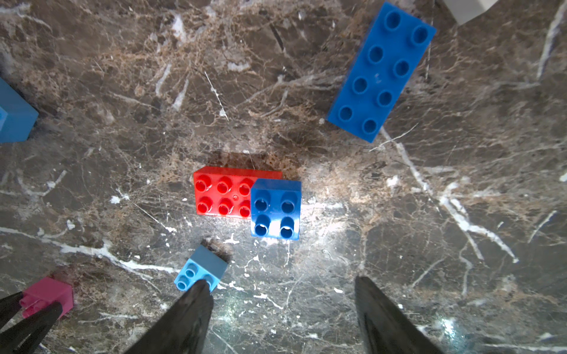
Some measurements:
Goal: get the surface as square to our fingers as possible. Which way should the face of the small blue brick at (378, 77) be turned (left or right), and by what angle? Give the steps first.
Normal (right, down, forward): x=-0.11, y=0.29, z=-0.95
Fingers: x=0.00, y=-0.45, z=0.89
Result: Turn it 6 degrees right.

